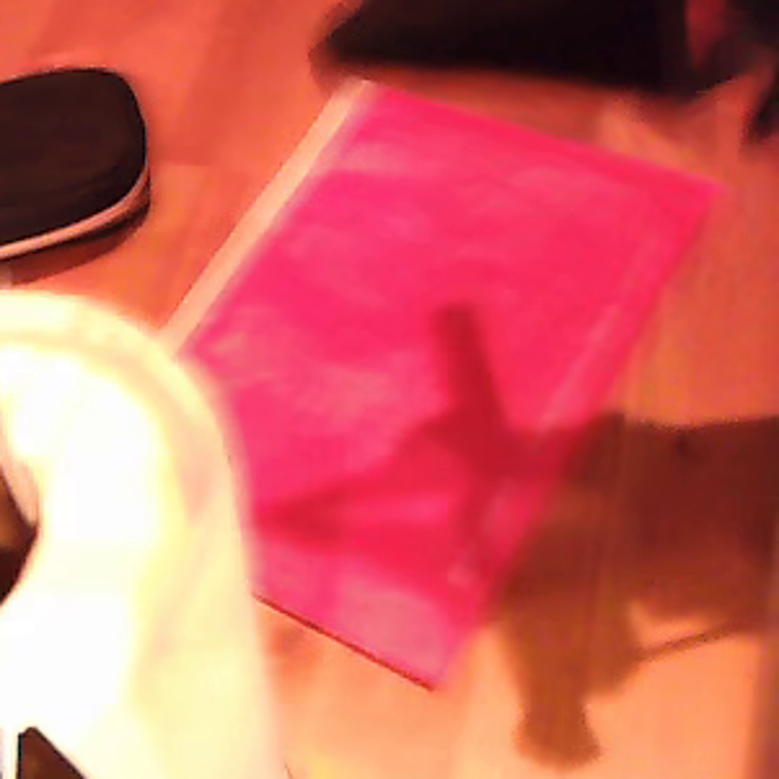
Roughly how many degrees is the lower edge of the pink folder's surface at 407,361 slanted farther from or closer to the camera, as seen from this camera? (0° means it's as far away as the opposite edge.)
36° closer to the camera

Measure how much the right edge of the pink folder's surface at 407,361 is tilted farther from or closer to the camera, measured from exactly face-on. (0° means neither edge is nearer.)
6° farther from the camera

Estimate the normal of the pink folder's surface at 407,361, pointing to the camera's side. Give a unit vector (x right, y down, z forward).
[0.08, -0.57, -0.82]

